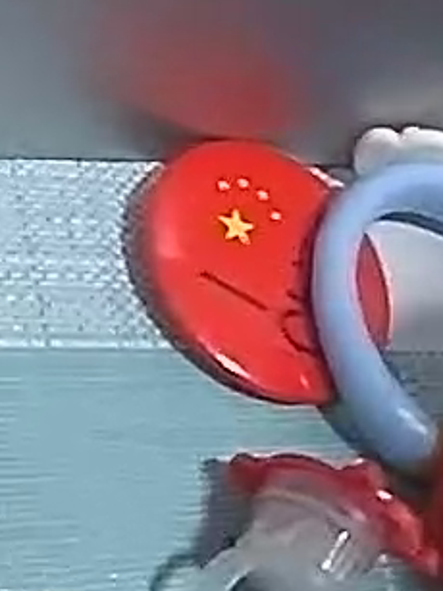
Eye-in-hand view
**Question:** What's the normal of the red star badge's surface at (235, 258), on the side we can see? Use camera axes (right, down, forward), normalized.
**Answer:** [0.46, -0.45, -0.77]

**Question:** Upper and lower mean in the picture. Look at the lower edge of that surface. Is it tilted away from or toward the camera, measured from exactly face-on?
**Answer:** Toward the camera.

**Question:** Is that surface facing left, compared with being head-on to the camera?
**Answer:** Nope.

